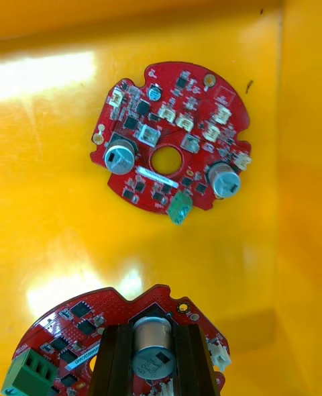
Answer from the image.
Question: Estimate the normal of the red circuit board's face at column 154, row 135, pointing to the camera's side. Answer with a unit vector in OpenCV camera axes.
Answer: x=0.05, y=0.48, z=-0.88

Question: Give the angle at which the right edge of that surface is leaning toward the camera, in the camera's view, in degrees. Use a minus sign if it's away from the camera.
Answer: -2

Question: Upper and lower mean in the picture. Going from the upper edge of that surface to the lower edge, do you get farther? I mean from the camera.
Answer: Yes

